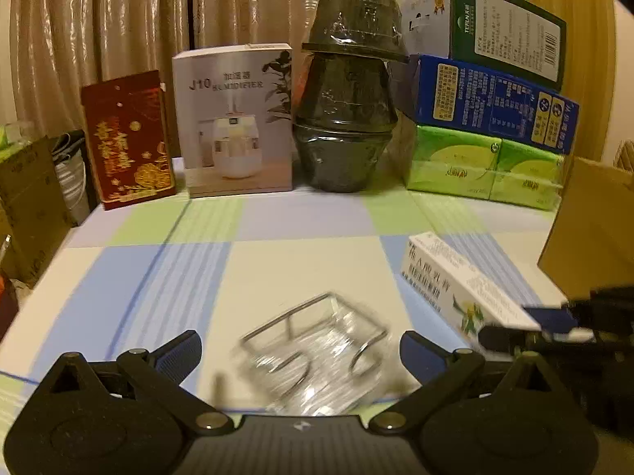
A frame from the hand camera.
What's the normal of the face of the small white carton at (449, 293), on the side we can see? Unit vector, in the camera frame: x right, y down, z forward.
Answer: [-0.90, 0.20, -0.38]
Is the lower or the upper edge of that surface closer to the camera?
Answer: The upper edge
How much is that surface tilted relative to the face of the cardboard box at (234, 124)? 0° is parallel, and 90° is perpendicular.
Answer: 75 degrees
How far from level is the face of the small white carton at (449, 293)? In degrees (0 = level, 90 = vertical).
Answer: 90 degrees
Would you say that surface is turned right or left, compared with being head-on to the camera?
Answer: Left
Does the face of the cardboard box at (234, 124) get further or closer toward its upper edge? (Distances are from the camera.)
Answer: Closer
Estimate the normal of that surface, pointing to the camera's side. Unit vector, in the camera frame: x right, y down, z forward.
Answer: [0.17, 0.54, -0.82]
